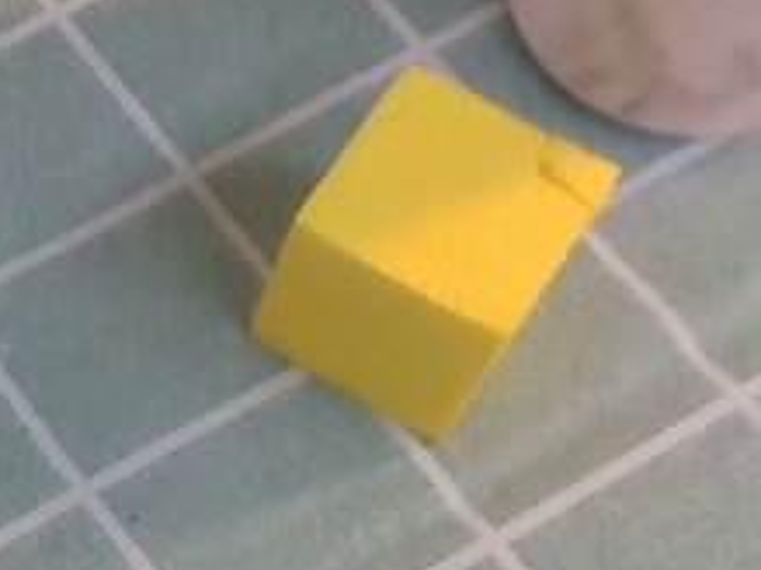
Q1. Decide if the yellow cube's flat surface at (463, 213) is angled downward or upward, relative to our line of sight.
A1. Up

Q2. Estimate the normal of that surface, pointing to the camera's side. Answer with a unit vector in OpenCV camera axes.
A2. [0.23, -0.50, -0.83]

